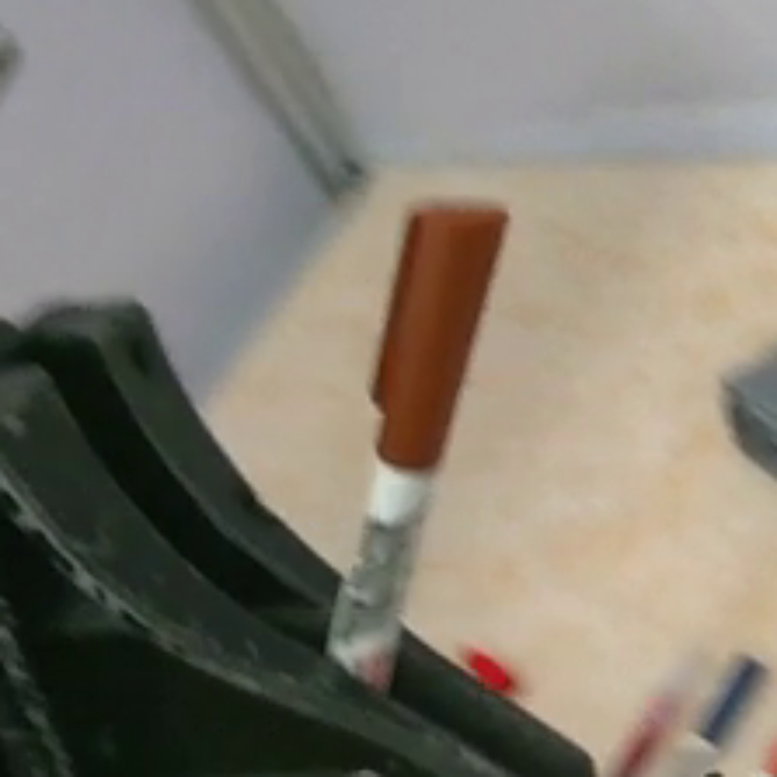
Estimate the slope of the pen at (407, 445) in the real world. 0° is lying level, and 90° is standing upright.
48 degrees.
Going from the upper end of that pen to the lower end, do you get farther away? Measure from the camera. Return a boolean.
True
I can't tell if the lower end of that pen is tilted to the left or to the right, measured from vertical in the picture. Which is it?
Left.
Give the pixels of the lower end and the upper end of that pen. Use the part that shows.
(358, 684) and (458, 198)
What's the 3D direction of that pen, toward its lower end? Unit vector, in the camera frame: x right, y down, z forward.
(-0.18, 0.89, 0.42)
